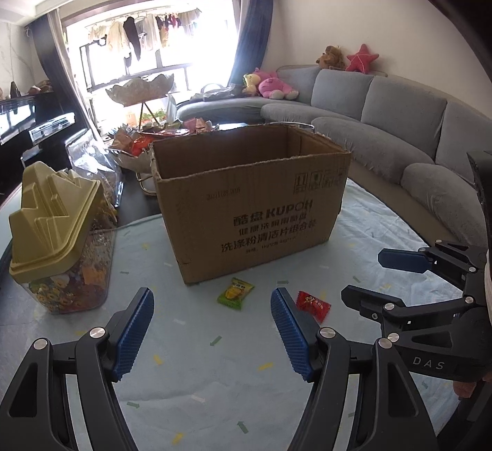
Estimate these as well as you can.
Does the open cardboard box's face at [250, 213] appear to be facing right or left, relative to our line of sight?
right
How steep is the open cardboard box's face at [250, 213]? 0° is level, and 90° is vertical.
89°
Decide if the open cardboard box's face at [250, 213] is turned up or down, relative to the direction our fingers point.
down
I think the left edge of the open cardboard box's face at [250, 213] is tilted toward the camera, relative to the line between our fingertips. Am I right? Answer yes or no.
yes
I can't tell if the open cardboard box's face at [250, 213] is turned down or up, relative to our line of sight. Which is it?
down
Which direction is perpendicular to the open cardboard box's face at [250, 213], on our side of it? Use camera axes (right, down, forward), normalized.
x=0.38, y=0.60, z=-0.70
